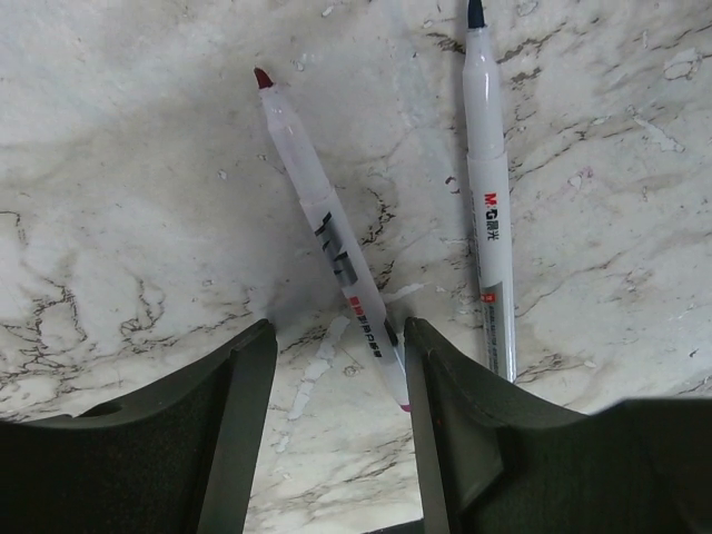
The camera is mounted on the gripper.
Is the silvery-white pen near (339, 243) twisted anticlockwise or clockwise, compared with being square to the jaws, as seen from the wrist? anticlockwise
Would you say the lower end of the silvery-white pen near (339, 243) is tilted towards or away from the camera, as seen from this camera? away from the camera
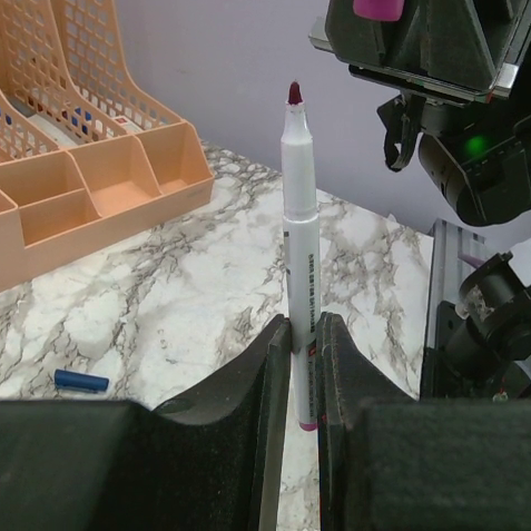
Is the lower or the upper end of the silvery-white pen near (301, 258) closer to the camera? the upper end
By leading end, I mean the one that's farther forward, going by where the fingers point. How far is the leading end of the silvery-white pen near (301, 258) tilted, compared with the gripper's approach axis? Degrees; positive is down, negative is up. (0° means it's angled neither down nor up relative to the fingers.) -72
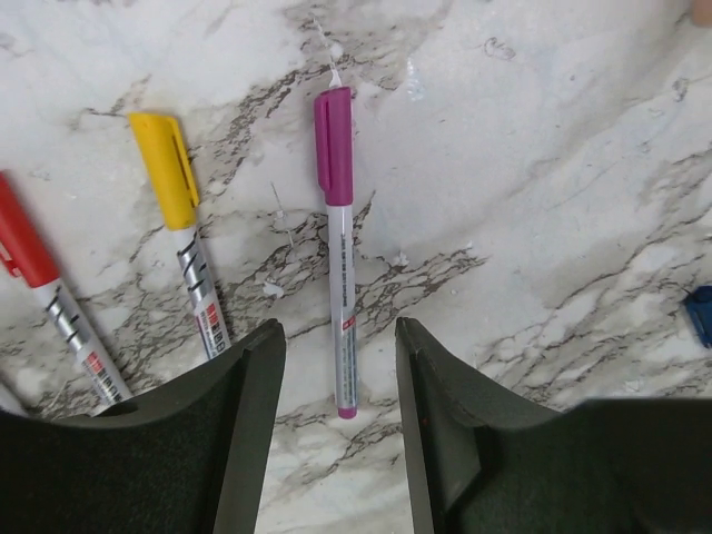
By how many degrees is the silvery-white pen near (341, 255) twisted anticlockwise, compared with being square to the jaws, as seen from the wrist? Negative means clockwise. 2
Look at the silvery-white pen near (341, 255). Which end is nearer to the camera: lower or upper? the upper end
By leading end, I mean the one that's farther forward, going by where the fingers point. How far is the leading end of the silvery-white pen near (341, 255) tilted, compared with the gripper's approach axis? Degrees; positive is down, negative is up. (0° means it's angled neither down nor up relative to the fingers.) -63
